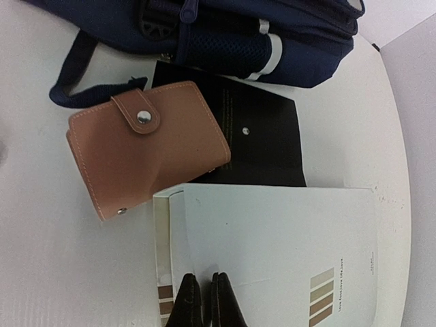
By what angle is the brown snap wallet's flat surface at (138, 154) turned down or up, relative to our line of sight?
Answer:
Up by 16 degrees.
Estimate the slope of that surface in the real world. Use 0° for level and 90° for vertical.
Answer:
2 degrees.
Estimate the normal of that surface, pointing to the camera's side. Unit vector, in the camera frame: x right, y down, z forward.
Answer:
(0.37, -0.24, -0.90)
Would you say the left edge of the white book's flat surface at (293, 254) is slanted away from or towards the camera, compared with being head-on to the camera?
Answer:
Towards.
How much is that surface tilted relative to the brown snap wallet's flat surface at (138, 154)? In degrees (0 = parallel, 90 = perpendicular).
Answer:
9 degrees.
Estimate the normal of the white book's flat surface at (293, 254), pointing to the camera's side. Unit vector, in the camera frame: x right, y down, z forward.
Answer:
(0.51, -0.26, -0.82)
